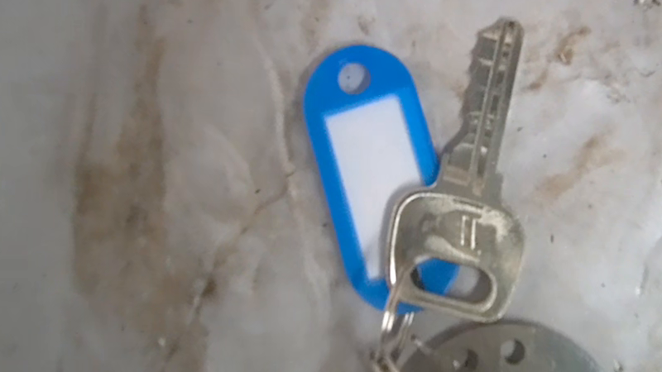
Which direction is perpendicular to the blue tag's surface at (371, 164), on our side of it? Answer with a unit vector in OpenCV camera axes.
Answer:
x=-0.23, y=-0.06, z=-0.97
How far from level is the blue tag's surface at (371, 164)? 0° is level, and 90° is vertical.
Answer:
3°
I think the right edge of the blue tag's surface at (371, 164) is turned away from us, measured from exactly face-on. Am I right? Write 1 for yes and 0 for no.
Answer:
0
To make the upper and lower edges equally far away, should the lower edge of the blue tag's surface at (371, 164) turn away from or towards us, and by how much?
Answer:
turn it away from us by 5°
